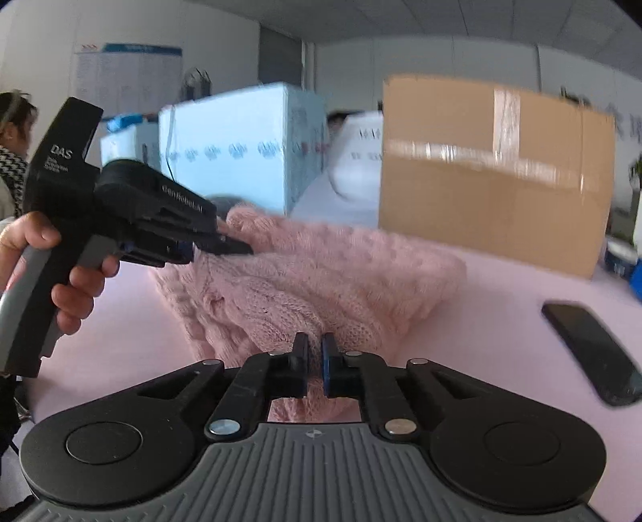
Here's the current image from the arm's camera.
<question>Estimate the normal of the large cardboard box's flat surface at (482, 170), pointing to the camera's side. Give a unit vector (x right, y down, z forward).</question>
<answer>[-0.50, 0.31, -0.81]</answer>
